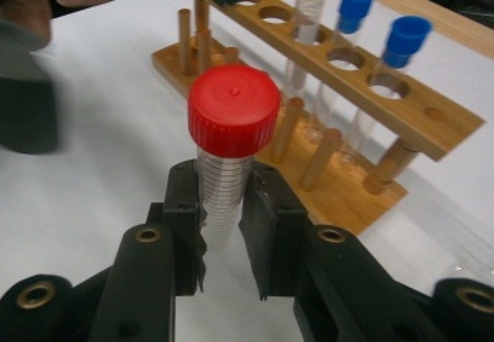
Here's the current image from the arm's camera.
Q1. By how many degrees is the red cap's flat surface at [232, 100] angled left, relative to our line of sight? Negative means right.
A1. -4

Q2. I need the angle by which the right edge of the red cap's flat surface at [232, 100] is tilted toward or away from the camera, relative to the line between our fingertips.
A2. toward the camera by 3°

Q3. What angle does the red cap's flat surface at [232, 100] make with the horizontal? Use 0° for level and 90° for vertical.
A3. 5°

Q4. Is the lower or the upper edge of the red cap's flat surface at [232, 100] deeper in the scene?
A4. the upper edge

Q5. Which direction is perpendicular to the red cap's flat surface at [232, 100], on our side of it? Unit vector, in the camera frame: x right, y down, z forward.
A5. x=0.11, y=-0.49, z=-0.86

